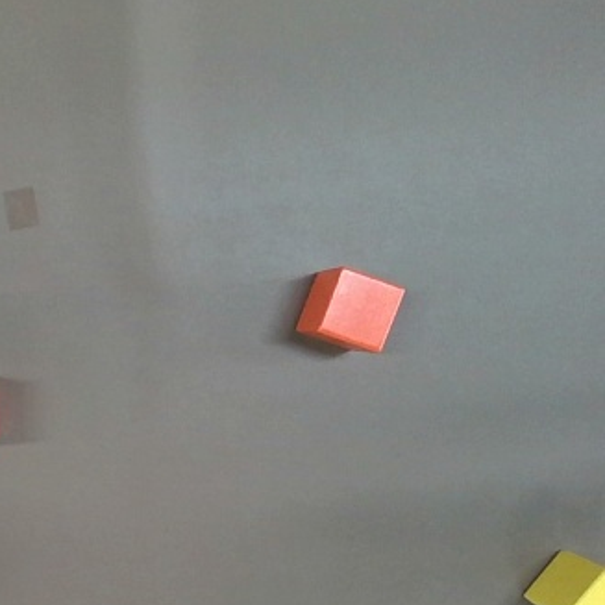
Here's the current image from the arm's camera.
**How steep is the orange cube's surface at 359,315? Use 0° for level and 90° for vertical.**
1°

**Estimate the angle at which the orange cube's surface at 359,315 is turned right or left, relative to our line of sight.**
24° right

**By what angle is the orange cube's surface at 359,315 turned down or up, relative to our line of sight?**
0°

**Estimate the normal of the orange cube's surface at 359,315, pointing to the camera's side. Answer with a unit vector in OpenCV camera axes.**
x=0.34, y=-0.02, z=-0.94

